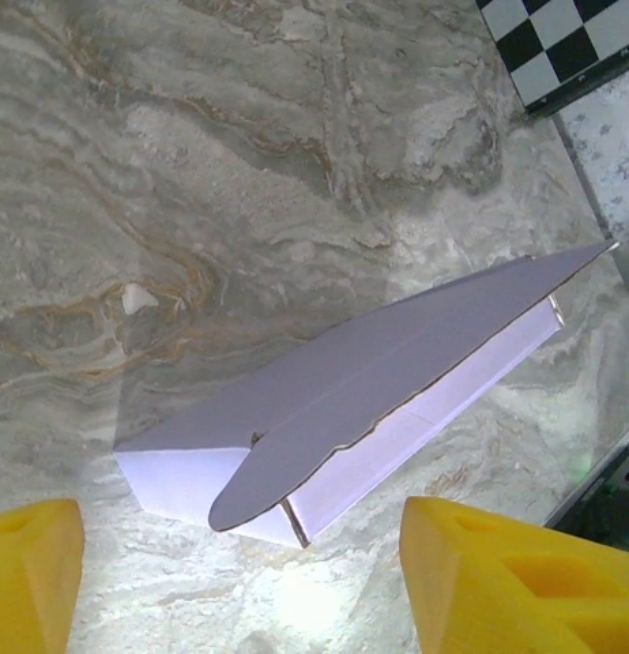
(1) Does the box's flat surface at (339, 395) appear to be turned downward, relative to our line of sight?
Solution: No.
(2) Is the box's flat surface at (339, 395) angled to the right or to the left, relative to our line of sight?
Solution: Left.
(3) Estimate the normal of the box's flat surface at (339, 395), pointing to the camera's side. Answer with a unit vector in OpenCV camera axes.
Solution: (-0.41, -0.90, -0.12)
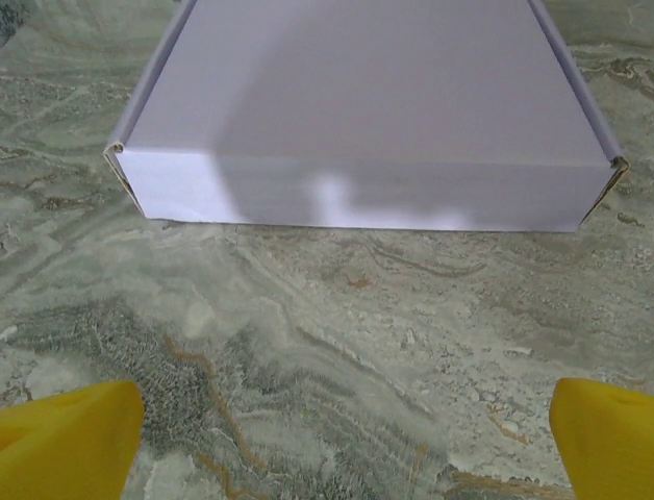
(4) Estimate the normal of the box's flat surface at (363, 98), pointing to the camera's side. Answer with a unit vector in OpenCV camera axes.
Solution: (-0.02, -0.55, -0.84)
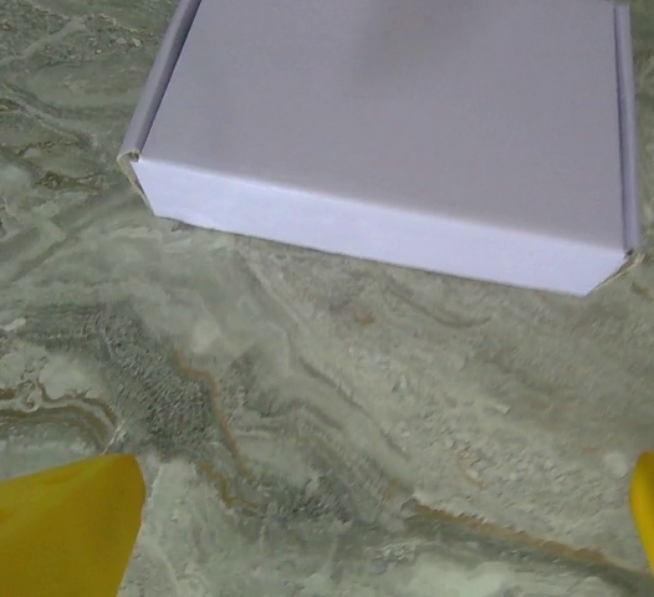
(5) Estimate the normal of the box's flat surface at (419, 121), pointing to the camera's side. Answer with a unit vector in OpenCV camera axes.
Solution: (0.02, -0.32, -0.95)
